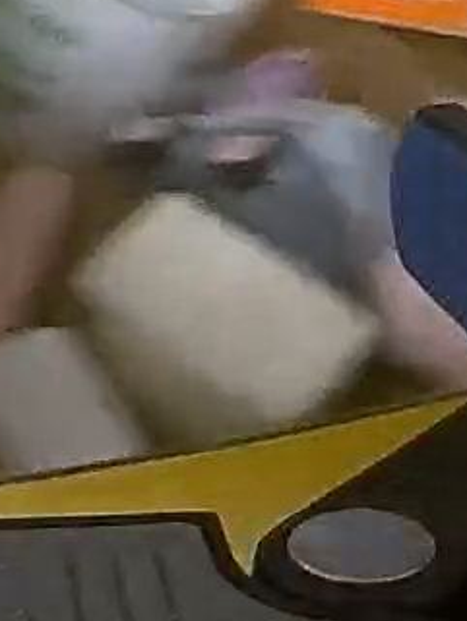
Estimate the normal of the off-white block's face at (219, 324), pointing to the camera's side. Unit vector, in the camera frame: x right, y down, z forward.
[0.04, -0.41, -0.91]

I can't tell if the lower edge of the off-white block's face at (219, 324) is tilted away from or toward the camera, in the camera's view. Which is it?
Toward the camera.

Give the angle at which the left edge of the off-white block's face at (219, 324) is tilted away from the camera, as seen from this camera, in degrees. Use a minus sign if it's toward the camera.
-2

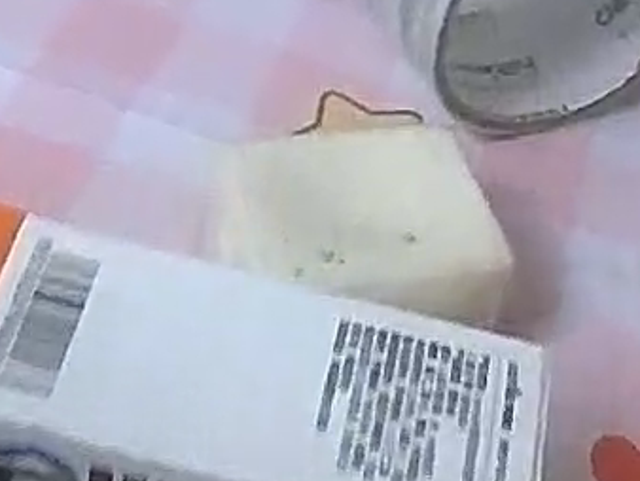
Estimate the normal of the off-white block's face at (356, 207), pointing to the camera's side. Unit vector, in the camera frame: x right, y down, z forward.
[0.17, -0.63, -0.76]

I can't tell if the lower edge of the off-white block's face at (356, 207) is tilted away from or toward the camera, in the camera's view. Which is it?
Toward the camera.

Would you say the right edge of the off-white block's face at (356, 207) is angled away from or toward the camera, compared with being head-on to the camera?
Away from the camera.

